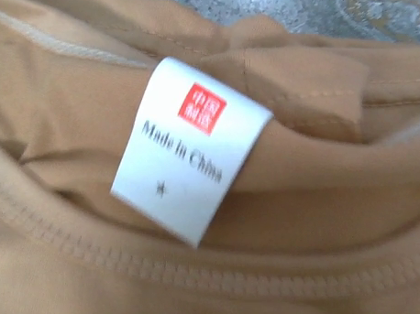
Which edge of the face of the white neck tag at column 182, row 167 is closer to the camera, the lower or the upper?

upper

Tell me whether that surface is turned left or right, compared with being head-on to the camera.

left

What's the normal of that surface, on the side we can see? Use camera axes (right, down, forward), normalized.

x=-0.40, y=0.19, z=-0.90

